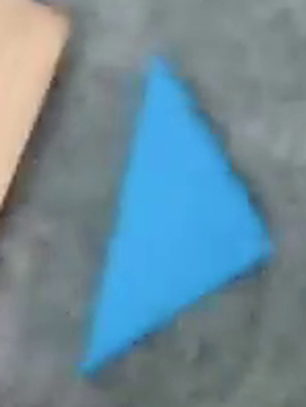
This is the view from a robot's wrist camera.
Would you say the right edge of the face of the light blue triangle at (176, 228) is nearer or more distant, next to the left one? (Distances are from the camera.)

More distant.

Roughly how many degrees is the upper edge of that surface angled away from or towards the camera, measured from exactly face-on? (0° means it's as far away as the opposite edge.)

5° away from the camera.

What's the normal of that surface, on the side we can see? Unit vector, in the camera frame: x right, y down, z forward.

[0.19, -0.10, -0.98]

